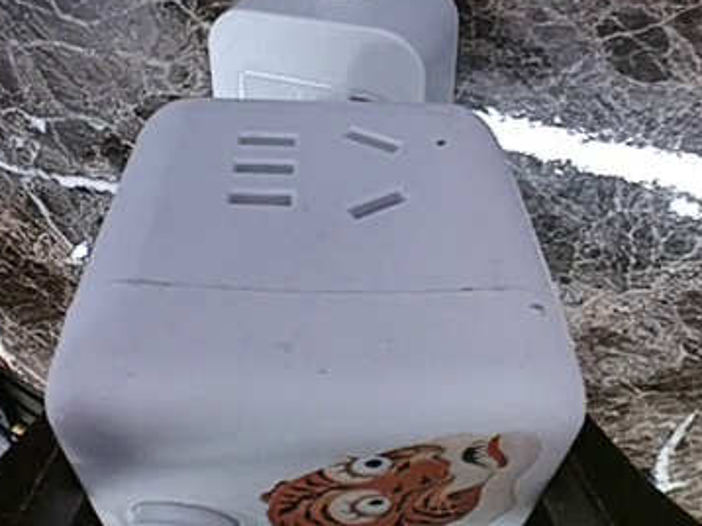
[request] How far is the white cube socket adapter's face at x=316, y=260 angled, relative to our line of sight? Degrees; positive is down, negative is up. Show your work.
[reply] Normal (right, down, forward): [0.05, -0.70, -0.72]
Result: -44
